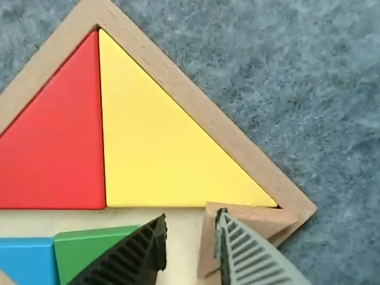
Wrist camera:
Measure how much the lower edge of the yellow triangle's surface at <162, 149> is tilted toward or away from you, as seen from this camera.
3° away from me.
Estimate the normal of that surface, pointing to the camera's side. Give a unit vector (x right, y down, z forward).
x=-0.01, y=0.04, z=-1.00
